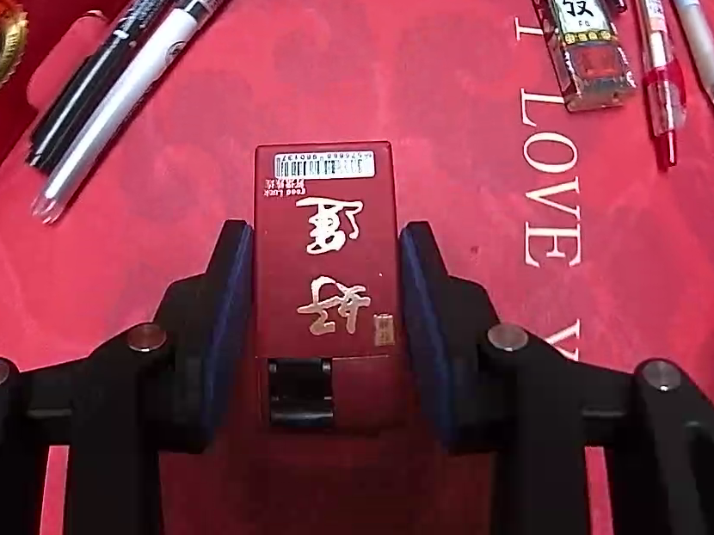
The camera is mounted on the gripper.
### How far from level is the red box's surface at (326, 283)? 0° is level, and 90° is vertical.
2 degrees.

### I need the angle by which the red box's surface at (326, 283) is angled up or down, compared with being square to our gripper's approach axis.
41 degrees up.

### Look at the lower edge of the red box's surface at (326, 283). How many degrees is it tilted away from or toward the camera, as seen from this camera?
6 degrees toward the camera.

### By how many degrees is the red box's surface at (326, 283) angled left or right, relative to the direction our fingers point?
1 degree left.

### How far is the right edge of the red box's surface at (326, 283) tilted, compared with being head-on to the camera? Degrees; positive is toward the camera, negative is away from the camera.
0

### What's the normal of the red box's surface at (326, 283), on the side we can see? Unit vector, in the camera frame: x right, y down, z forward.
[0.05, -0.13, -0.99]

